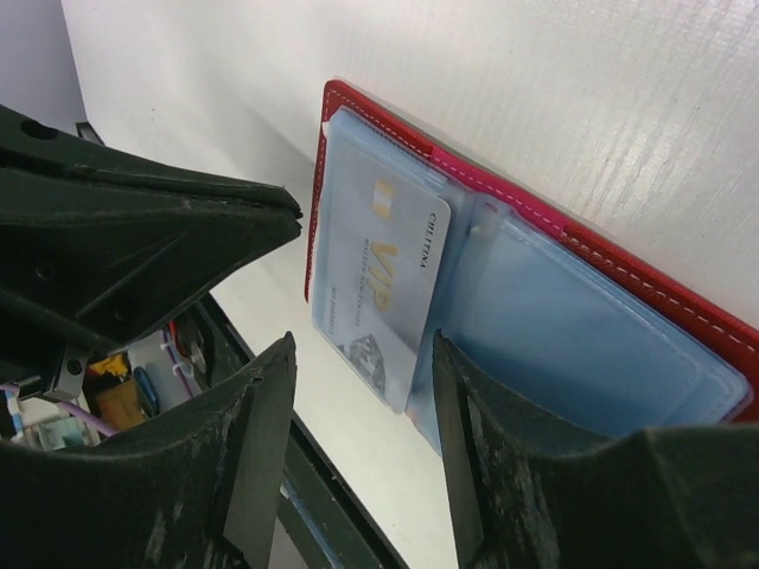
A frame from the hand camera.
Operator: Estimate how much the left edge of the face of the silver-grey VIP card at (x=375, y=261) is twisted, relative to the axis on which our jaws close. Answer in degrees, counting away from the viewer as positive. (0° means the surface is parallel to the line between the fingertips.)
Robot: 51
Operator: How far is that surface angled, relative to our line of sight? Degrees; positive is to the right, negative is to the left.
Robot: -53
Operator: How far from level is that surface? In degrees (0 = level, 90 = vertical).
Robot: 2°.
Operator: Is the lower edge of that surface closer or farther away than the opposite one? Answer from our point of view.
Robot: Farther away.
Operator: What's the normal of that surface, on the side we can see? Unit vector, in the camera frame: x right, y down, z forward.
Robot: x=-0.77, y=0.27, z=-0.57
